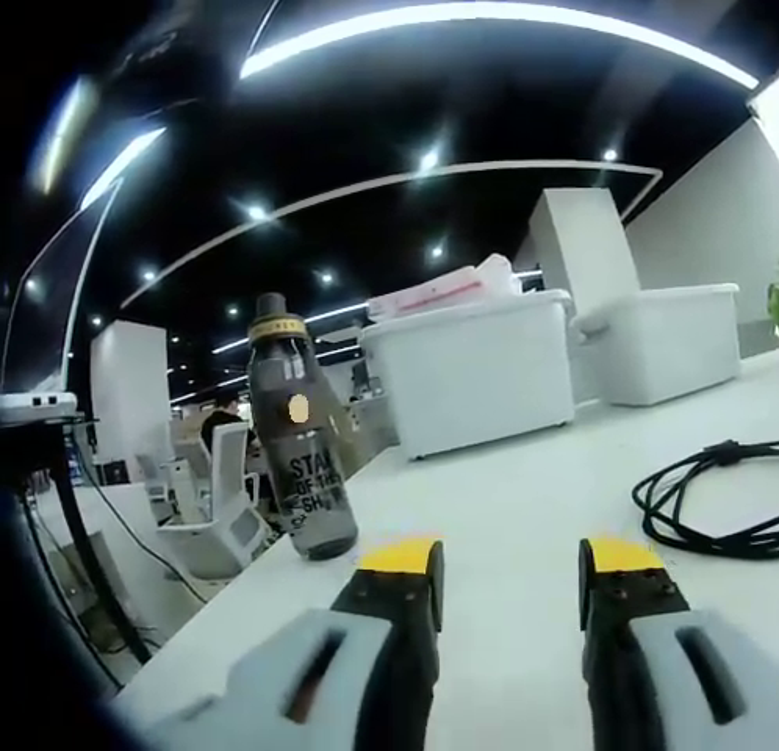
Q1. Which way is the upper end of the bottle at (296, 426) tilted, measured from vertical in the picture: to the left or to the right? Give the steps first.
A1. Ends: upper (275, 292); lower (340, 554)
Result: to the left

